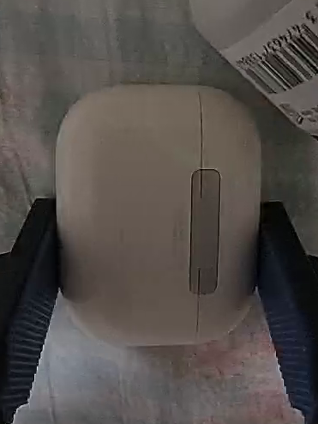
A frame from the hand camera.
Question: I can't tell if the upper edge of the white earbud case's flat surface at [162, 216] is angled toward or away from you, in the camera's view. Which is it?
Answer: Toward.

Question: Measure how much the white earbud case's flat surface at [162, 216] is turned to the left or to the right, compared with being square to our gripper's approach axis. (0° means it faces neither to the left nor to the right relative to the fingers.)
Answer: Right by 1 deg.

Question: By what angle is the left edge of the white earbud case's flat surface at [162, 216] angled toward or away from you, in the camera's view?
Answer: Toward by 2 deg.

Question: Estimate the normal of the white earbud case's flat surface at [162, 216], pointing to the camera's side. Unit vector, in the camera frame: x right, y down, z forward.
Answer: x=0.02, y=0.15, z=-0.99

